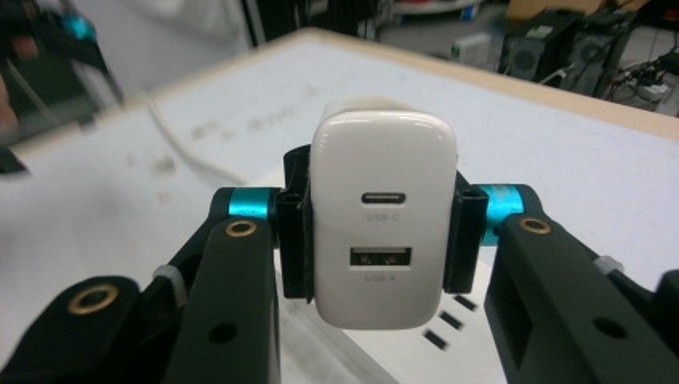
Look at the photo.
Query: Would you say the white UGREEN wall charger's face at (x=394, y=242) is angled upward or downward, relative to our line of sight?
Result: down
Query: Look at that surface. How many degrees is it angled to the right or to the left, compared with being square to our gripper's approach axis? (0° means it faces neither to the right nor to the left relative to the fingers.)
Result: right by 2°
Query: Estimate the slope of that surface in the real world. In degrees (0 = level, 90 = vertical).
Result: 66°
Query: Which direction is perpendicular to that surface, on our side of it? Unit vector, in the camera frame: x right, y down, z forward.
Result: x=0.04, y=0.31, z=-0.95
